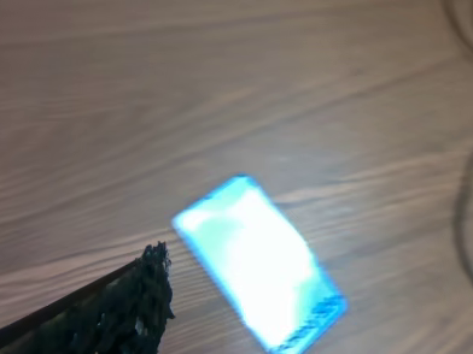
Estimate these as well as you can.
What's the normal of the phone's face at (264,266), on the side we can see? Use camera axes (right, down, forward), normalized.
x=-0.01, y=-0.28, z=-0.96
